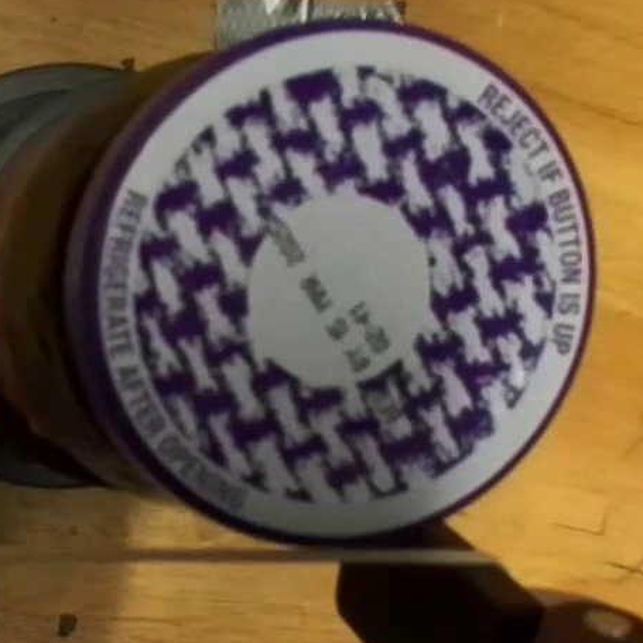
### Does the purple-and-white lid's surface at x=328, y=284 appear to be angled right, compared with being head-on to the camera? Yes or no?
Yes.

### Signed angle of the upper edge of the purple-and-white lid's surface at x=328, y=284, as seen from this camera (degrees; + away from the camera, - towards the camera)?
-2

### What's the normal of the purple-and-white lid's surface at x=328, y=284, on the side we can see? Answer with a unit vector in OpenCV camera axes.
x=0.47, y=0.06, z=-0.88

